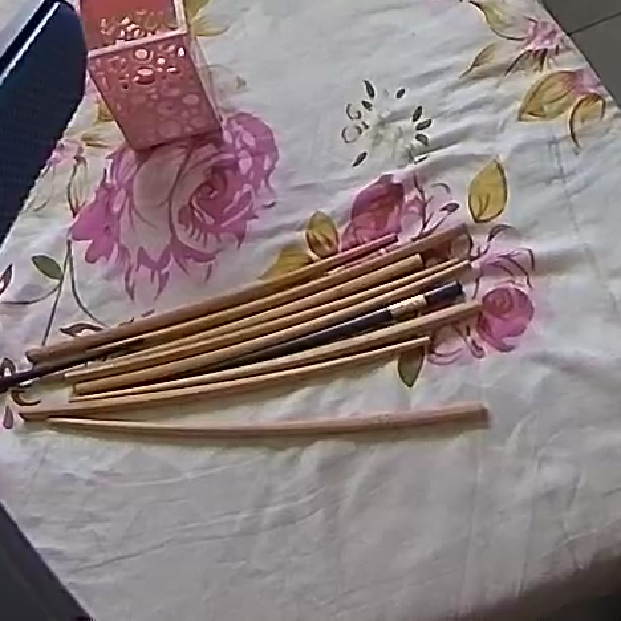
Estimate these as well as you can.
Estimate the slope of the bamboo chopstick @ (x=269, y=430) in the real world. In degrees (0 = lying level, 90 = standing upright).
0°
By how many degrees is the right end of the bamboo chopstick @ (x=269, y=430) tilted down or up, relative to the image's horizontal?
1° up
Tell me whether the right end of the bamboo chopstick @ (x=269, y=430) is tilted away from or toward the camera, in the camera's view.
toward
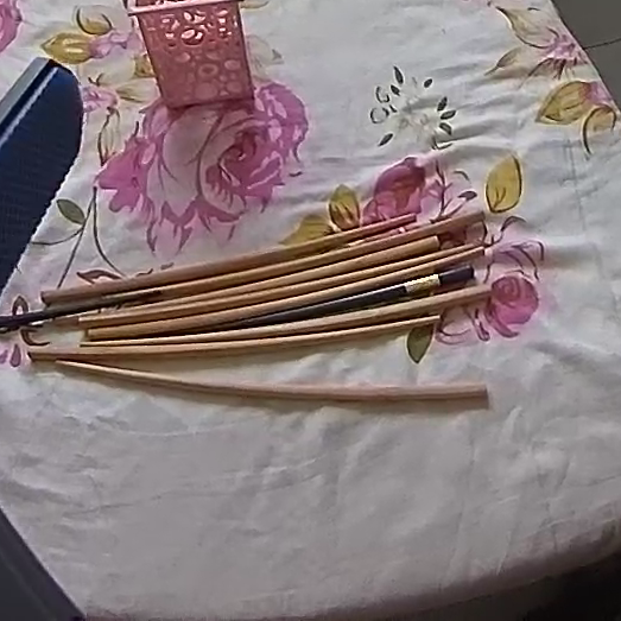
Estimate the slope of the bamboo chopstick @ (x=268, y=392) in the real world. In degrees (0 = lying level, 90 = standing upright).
1°
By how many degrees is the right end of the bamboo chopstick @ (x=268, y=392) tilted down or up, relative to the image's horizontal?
4° down
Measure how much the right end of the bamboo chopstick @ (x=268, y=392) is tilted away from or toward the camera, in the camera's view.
10° toward
